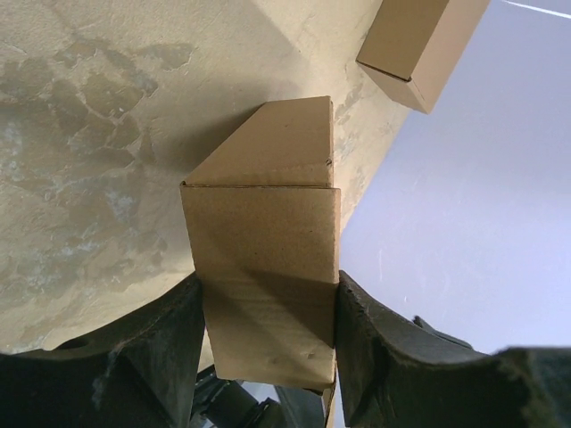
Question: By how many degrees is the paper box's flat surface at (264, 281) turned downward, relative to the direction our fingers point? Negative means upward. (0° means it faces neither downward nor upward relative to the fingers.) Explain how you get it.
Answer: Normal (right, down, forward): (-0.14, 0.43, -0.89)
Fingers: (0.00, -0.73, 0.68)
Result: -21

